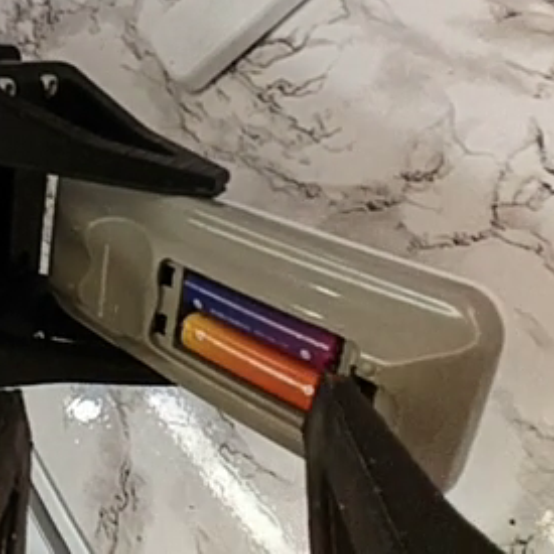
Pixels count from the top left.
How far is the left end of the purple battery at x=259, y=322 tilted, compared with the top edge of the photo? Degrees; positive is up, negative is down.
26
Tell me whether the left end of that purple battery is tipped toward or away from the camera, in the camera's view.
away
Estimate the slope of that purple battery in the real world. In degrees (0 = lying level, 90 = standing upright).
1 degree
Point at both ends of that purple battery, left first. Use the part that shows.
x=181, y=283 and x=338, y=358
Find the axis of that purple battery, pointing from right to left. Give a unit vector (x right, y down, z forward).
x=-0.78, y=-0.34, z=0.53
